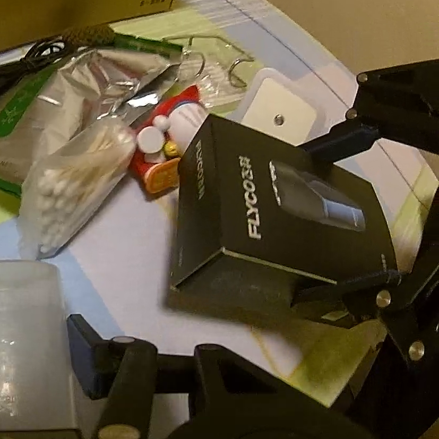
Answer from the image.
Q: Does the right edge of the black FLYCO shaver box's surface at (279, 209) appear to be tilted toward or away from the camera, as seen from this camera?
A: Away from the camera.
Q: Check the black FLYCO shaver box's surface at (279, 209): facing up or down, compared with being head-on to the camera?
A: Up.
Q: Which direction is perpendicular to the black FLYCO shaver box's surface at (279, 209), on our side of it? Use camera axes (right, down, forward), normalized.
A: [0.48, -0.51, -0.72]
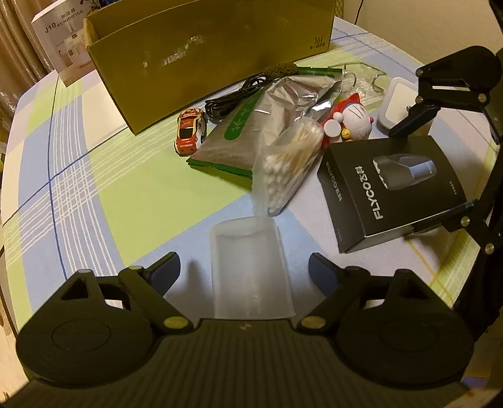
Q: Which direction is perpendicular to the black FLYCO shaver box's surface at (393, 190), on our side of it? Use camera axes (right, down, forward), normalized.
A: [-0.09, -0.43, -0.90]
